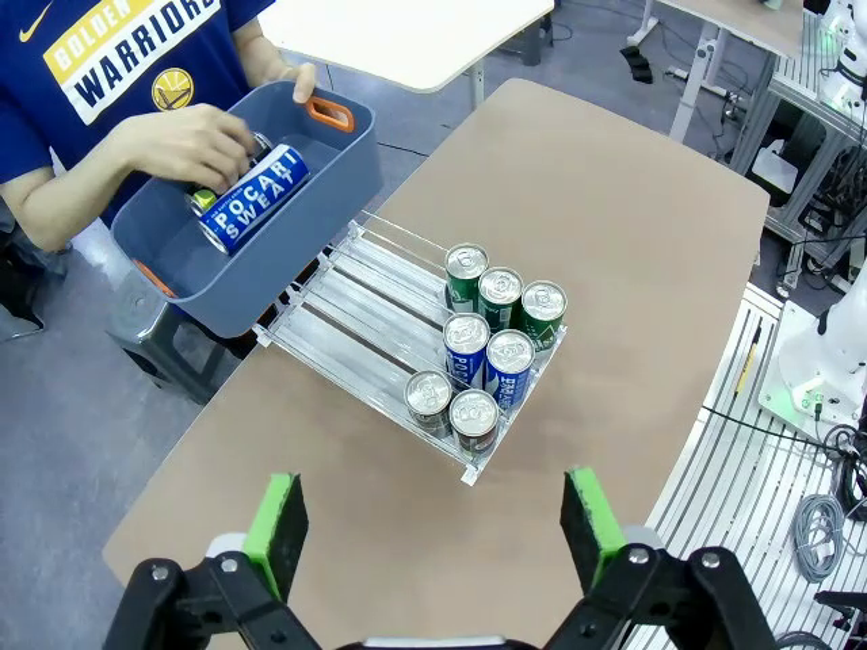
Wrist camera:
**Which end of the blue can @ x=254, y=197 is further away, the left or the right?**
Right.

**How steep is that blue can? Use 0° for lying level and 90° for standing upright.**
0°.

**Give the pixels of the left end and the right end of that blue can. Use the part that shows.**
x=210, y=240 and x=299, y=154

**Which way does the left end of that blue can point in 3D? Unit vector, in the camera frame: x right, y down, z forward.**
(-0.58, 0.74, -0.33)

